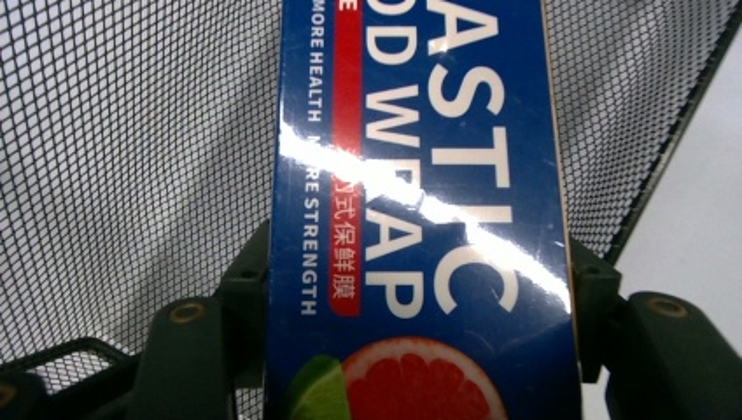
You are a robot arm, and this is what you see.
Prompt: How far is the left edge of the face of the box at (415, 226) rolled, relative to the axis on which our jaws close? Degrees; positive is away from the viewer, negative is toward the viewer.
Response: -1

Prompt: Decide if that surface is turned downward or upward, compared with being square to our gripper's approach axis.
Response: upward

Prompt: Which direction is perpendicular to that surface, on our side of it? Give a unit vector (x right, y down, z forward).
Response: [0.03, -0.17, -0.98]

